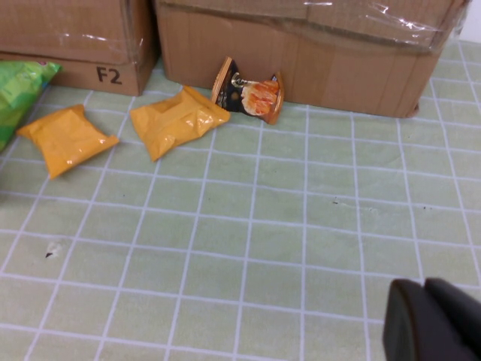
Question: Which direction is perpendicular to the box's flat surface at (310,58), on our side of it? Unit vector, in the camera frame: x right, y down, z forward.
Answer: (-0.19, 0.81, -0.56)

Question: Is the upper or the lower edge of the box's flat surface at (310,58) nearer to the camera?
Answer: the upper edge

